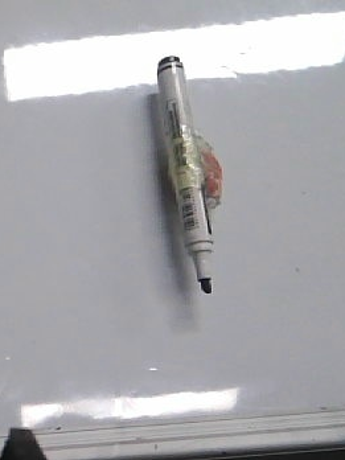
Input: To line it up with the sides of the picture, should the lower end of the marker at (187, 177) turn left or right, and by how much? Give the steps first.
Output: Ends: lower (208, 292); upper (165, 57)
Result: turn it left by 10 degrees
